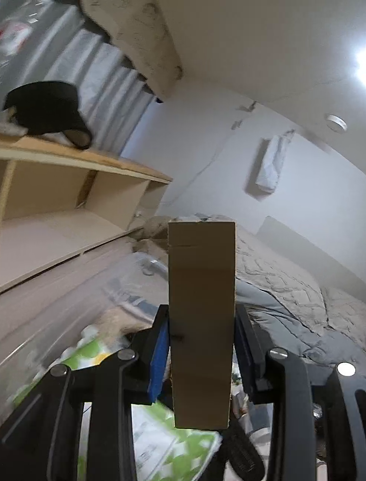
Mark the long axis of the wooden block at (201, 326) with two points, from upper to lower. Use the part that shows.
(203, 221) and (200, 429)
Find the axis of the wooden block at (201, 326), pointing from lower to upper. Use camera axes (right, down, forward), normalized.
(0.02, -1.00, 0.09)
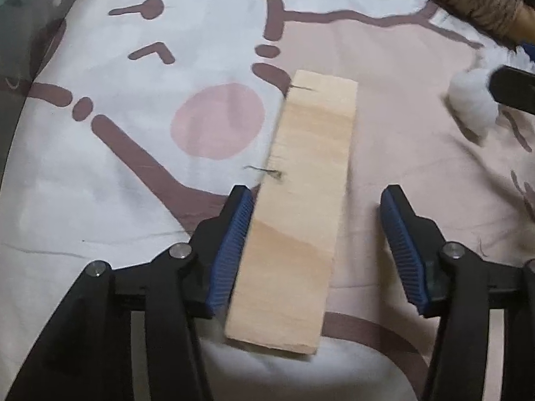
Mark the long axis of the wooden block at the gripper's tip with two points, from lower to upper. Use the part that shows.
(269, 347) and (325, 74)
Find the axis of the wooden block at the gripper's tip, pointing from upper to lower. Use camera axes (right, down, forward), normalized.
(-0.24, 0.91, -0.35)
